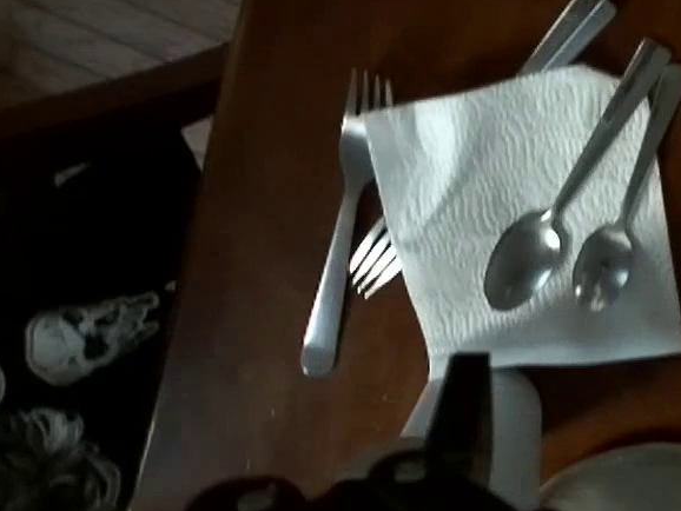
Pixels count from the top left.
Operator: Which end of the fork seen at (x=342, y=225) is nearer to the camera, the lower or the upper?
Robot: upper
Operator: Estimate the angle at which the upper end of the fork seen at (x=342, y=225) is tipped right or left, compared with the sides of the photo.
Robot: right by 9 deg
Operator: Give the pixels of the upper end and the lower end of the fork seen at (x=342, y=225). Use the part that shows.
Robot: (x=367, y=72) and (x=317, y=377)
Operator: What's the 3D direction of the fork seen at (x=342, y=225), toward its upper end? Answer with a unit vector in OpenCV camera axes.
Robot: [0.14, -0.88, -0.46]
